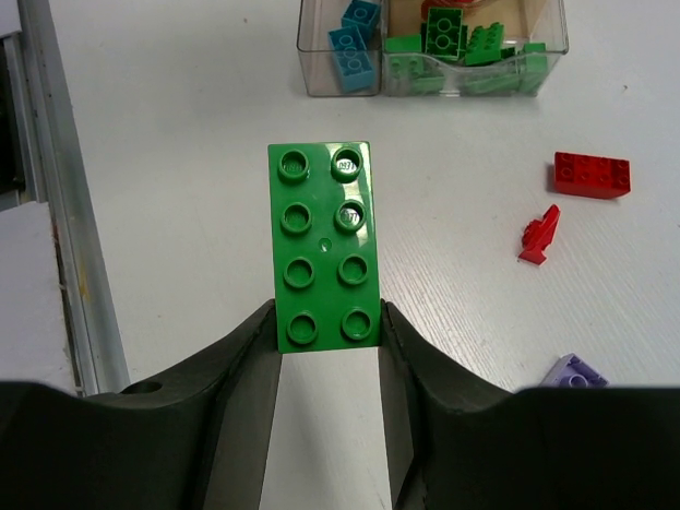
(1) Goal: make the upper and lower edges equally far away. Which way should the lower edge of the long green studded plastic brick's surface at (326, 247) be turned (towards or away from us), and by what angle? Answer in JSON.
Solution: {"turn": "away", "degrees": 7}
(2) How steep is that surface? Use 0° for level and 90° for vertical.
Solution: 17 deg
